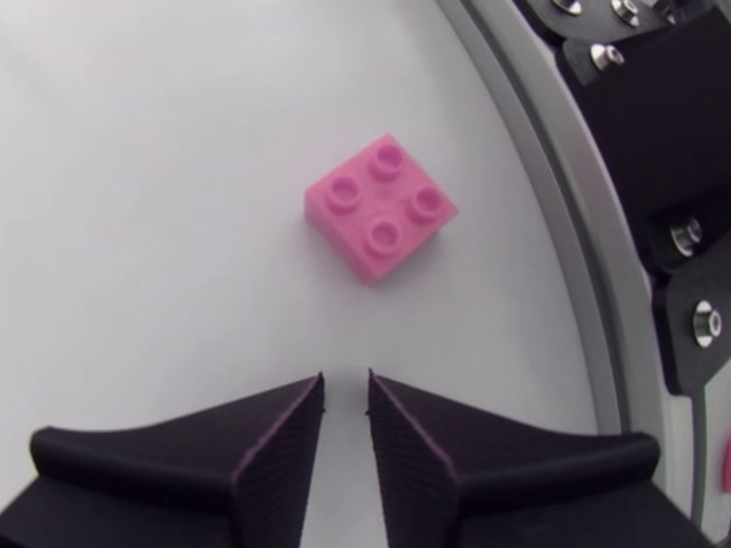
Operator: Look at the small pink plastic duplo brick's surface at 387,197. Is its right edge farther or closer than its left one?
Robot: farther
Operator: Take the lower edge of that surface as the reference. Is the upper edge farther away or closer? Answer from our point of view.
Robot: farther away
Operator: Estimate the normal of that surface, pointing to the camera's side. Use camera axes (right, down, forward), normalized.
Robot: (0.11, -0.12, -0.99)
